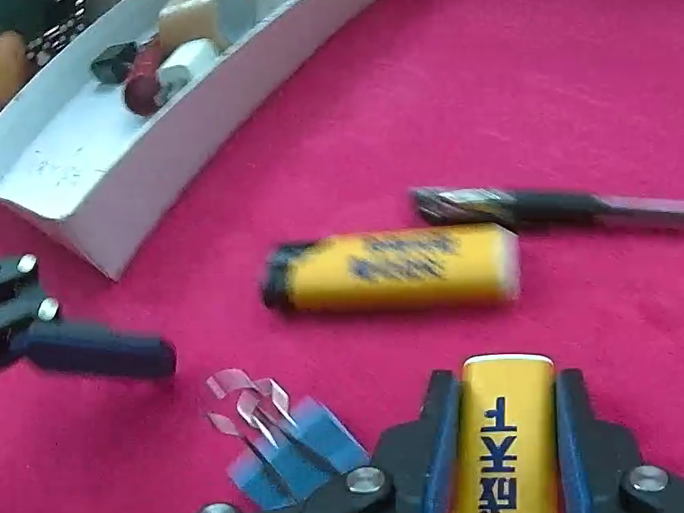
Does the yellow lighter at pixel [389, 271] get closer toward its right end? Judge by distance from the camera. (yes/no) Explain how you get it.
Ends: right [518, 264]; left [261, 278]
Axis, left to right (right, down, forward): (0.92, -0.06, -0.38)
Result: Yes
